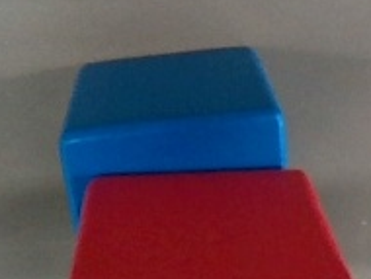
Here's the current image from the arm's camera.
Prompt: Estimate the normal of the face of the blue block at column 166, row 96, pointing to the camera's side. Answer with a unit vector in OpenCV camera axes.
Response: [-0.10, -0.89, -0.44]

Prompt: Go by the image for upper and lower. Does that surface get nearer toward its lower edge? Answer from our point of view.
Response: yes

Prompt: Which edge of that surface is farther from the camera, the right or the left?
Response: left

